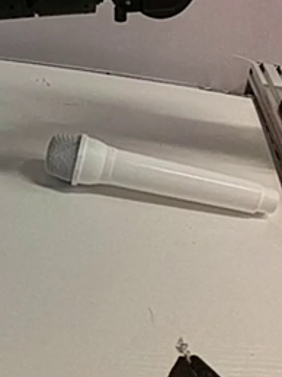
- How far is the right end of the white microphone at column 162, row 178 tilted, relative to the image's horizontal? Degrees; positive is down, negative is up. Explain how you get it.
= Ends: right column 278, row 203; left column 46, row 151
Result: 13
